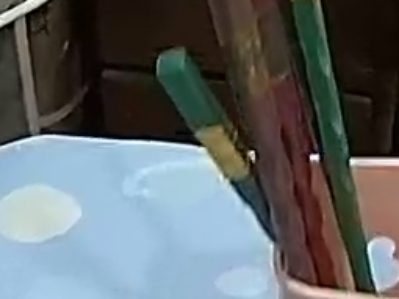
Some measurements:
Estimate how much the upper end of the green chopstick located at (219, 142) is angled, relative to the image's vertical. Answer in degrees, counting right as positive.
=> -32
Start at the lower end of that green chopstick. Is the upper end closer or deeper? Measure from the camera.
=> closer
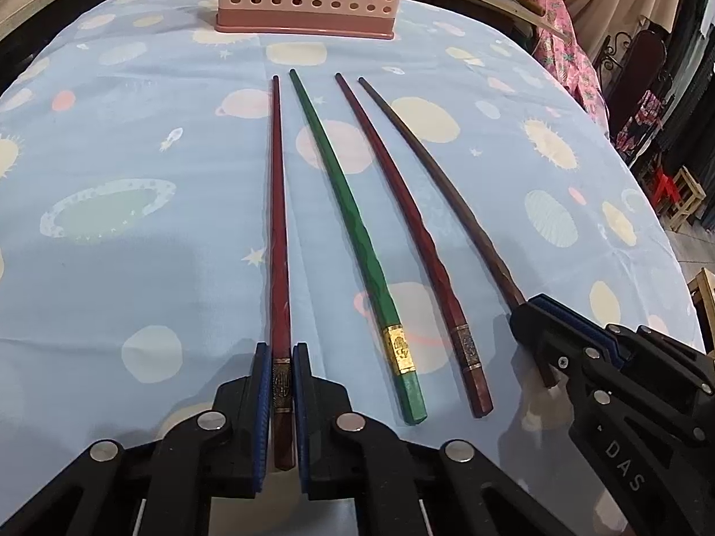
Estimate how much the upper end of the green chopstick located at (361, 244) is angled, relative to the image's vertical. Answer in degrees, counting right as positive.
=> -20
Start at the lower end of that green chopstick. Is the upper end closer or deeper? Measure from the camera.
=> deeper
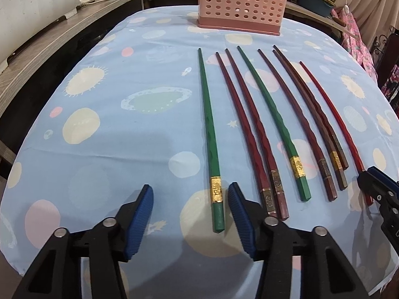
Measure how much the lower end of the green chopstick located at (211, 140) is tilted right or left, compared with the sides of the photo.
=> 6 deg right
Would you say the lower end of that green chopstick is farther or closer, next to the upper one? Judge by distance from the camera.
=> closer
